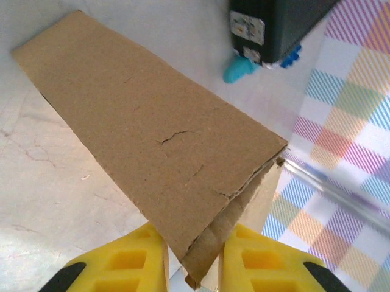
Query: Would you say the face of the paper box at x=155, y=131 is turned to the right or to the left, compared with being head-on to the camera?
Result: left
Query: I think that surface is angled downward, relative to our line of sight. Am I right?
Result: no
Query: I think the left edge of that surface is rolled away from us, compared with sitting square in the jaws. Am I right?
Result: yes
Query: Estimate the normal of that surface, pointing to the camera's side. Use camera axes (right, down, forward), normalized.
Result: (-0.16, -0.50, -0.85)
